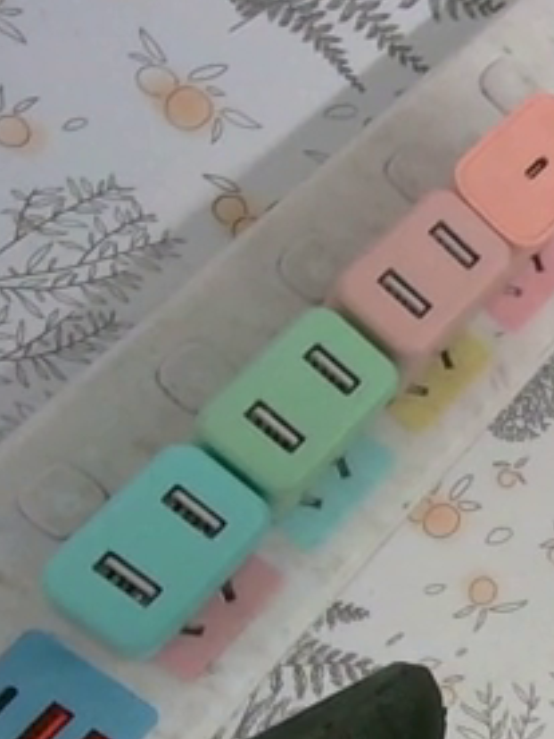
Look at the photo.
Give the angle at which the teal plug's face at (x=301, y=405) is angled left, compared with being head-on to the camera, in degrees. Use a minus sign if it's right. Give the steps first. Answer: Normal (right, down, forward): [0.09, -0.27, -0.96]
Result: -6
